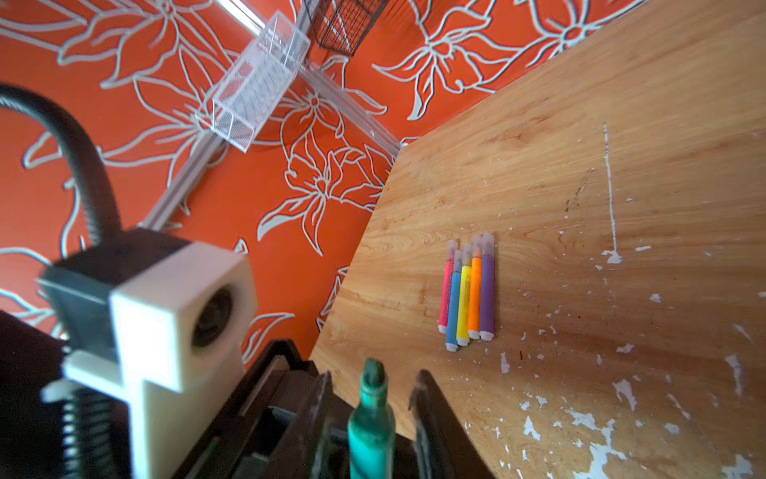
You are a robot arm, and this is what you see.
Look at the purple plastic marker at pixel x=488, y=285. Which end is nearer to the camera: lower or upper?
the lower end
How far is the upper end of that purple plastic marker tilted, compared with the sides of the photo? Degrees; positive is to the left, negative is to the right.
-1
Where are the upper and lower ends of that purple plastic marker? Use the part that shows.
x=488, y=232 and x=487, y=340
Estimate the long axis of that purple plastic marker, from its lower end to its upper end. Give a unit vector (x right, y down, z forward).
[0.23, -0.81, 0.54]
